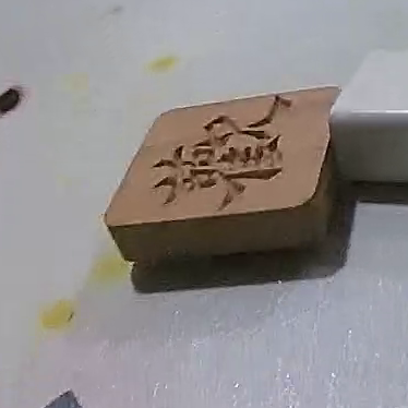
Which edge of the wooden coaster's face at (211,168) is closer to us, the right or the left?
Right
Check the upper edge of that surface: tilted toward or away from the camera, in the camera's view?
Away
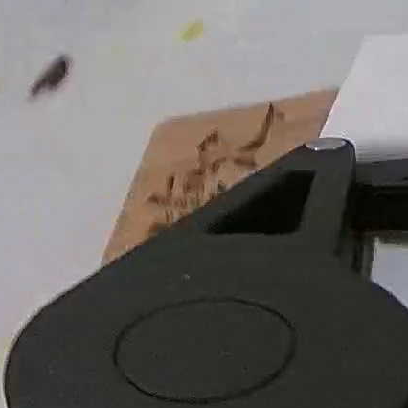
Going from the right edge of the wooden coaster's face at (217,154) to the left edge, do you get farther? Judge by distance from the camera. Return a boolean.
True
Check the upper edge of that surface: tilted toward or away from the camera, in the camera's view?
Away
